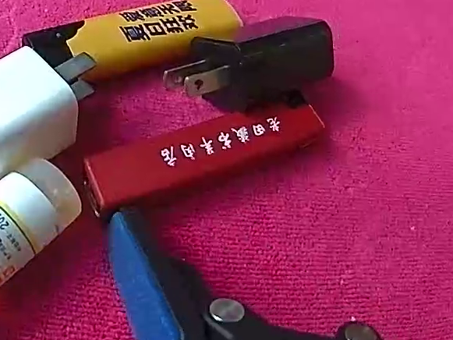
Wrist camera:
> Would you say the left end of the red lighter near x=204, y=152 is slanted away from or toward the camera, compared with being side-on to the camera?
toward
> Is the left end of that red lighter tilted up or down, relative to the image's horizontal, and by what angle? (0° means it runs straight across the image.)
19 degrees down
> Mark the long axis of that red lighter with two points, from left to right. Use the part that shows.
x=87, y=190 and x=318, y=109
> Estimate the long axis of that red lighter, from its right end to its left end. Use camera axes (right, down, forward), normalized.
(-0.83, 0.29, -0.48)
